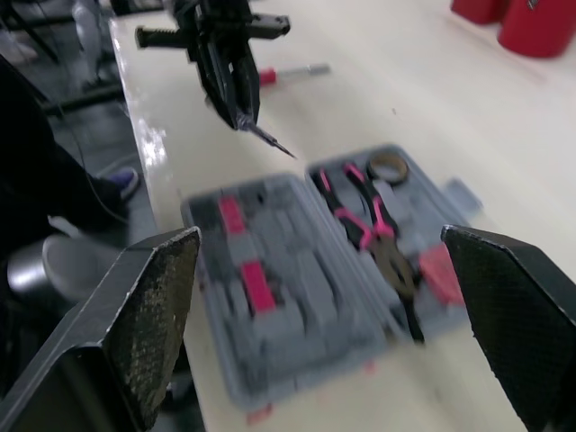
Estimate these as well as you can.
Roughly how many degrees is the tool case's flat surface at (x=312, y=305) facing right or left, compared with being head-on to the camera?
6° right
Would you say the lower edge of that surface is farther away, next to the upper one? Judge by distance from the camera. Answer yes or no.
no
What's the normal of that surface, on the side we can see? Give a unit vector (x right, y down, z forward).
x=0.04, y=-0.62, z=-0.78
